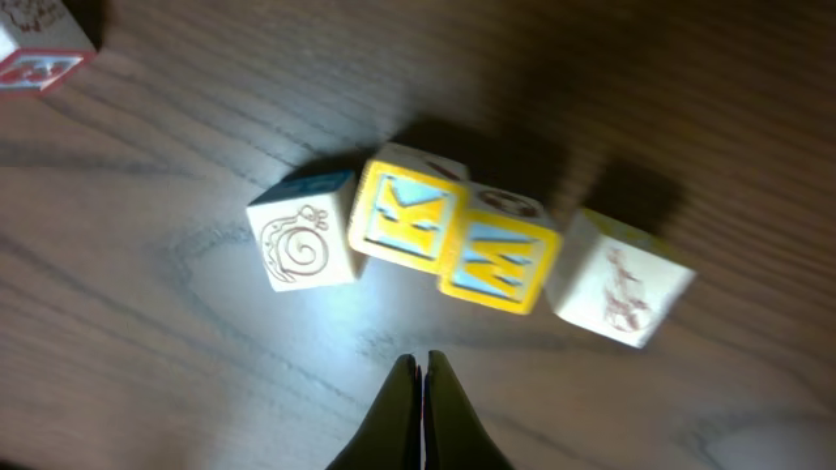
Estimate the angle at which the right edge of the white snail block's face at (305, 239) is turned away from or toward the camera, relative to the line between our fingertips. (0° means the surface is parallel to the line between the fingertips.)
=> 7° toward
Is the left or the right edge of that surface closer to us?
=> right
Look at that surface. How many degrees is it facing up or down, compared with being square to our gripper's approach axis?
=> 5° up
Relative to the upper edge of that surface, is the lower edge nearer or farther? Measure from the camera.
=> farther
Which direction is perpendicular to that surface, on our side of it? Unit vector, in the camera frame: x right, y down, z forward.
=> x=-0.12, y=0.34, z=-0.93
